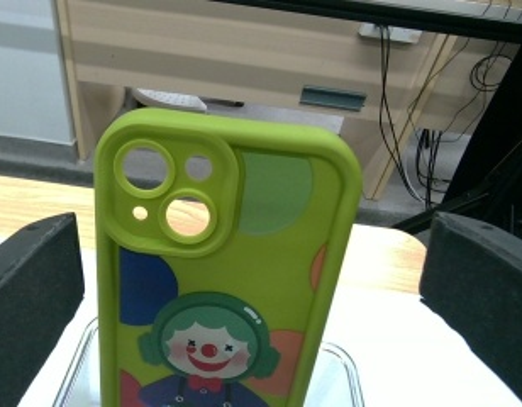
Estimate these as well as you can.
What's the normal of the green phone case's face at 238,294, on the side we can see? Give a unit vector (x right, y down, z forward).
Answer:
(0.06, 0.39, -0.92)
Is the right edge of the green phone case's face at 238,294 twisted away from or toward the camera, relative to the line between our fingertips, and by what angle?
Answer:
3 deg toward
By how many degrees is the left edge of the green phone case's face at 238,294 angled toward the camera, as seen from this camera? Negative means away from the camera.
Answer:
0
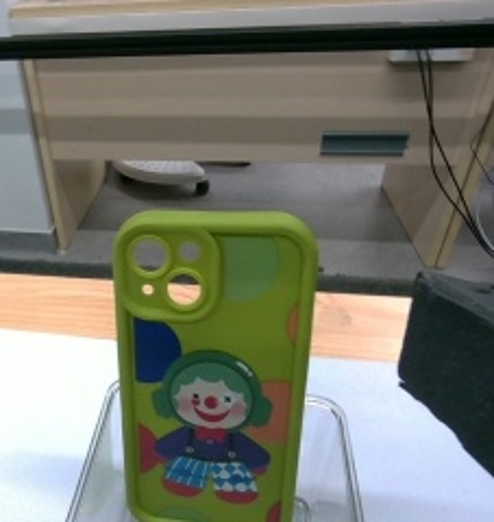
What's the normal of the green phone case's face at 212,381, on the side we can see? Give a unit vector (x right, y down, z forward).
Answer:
(0.01, 0.33, -0.94)
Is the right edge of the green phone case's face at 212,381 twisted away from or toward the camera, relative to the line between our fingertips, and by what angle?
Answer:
11 deg toward
